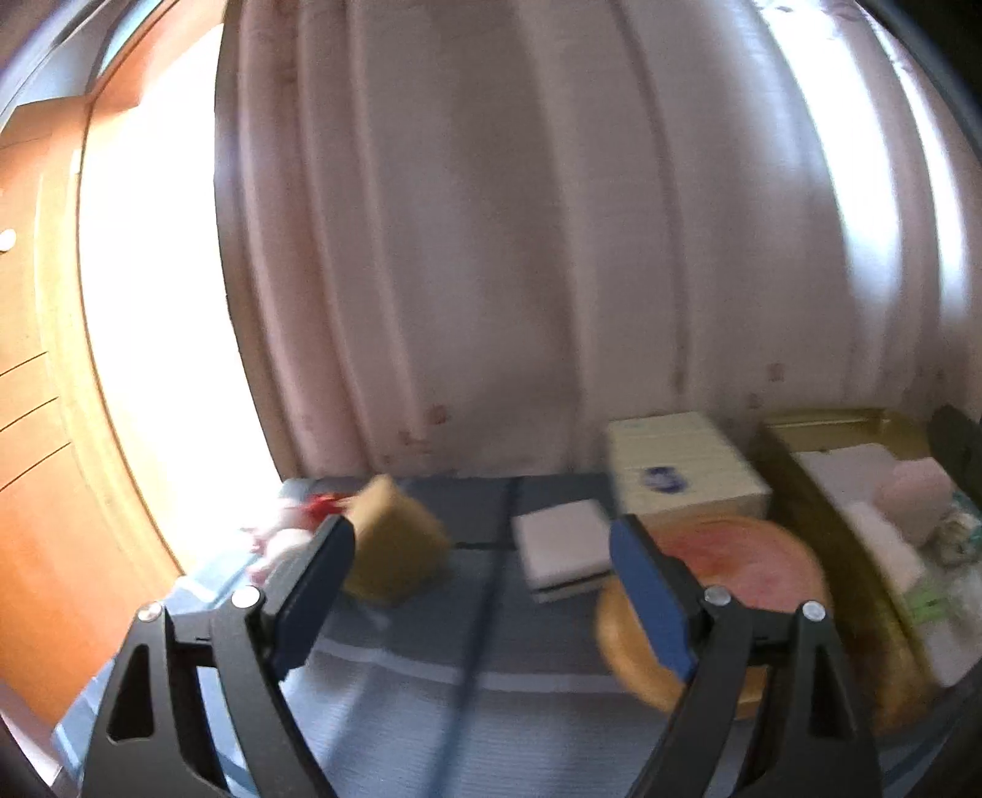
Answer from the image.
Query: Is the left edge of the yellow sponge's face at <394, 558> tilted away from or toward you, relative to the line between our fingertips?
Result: toward
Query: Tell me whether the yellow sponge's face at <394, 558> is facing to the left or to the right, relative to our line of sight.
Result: right
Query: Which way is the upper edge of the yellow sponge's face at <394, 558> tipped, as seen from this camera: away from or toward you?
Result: toward
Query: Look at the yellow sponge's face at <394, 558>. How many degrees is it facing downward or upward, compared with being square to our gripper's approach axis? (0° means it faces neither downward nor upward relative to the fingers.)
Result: 3° down
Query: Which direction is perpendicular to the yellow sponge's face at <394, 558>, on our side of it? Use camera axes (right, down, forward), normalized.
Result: (0.50, 0.23, -0.83)
